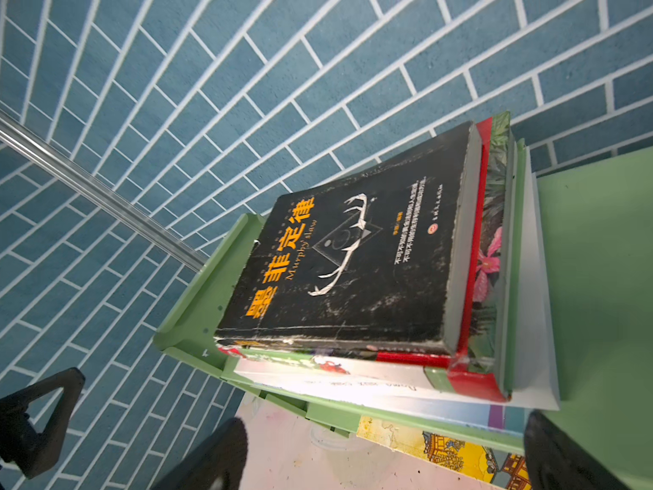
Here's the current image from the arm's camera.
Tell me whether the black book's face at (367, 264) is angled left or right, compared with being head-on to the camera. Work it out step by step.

Normal (right, down, forward): [-0.65, -0.56, -0.51]
Result: left

